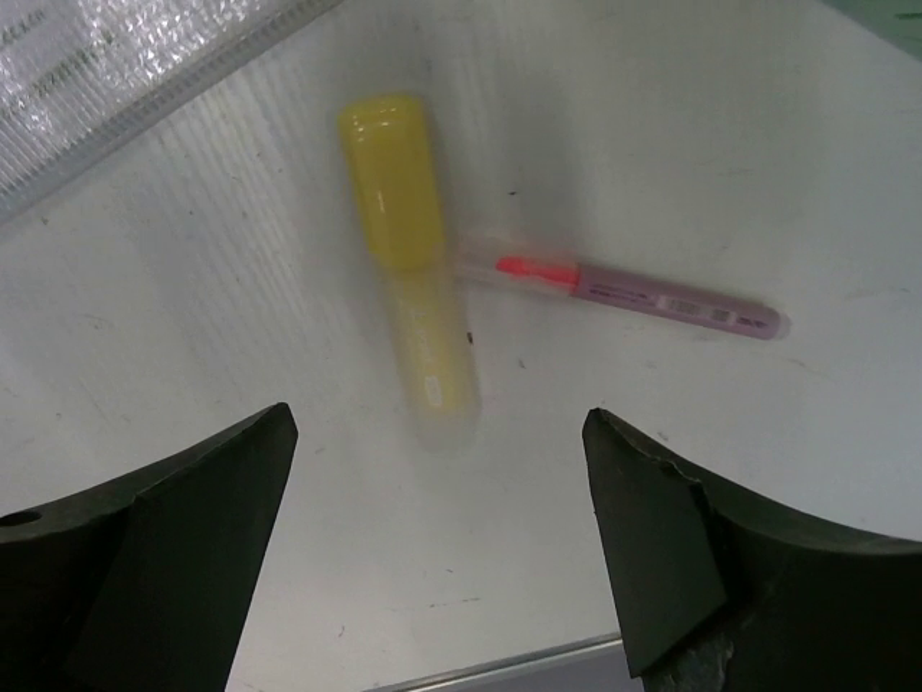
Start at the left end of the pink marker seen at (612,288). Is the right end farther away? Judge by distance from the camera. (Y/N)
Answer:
Y
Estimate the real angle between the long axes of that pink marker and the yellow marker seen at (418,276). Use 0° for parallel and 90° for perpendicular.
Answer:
68 degrees
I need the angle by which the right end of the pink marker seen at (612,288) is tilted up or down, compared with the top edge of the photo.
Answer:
12 degrees down
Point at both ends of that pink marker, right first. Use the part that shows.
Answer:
(785,326) and (458,254)
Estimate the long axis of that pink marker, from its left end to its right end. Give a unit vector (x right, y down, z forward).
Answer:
(0.97, 0.18, 0.16)
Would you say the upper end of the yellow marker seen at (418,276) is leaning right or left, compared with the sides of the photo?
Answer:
left
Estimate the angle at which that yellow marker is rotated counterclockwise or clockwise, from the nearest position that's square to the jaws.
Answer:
9 degrees counterclockwise
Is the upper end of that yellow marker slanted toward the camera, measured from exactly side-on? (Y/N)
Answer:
Y
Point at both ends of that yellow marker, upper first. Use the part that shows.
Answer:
(380,97) and (453,442)
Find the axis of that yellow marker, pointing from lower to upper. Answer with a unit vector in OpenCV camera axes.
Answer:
(-0.14, -0.80, -0.59)
